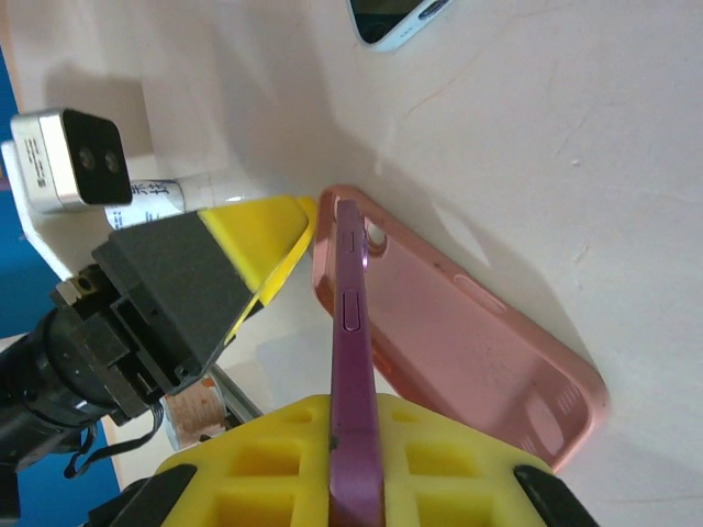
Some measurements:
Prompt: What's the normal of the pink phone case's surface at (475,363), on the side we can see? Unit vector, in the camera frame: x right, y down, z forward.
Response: (-0.81, 0.23, -0.54)

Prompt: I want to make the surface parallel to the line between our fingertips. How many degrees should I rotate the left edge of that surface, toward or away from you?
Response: turn it toward me by 54 degrees

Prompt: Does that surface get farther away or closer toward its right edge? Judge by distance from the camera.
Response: closer

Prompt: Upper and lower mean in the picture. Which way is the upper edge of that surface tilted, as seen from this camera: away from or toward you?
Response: toward

